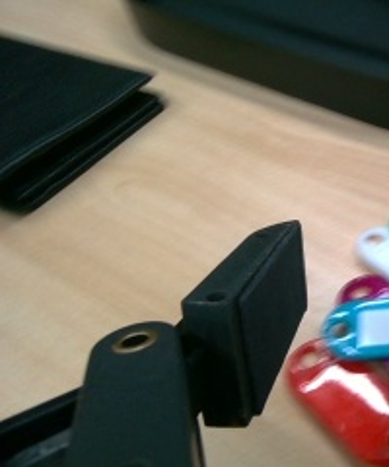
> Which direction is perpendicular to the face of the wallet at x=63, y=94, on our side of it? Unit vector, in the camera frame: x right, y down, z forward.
x=-0.33, y=-0.62, z=-0.71
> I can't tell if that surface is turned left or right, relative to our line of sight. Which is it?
Left.
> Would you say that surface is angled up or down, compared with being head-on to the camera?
Up.
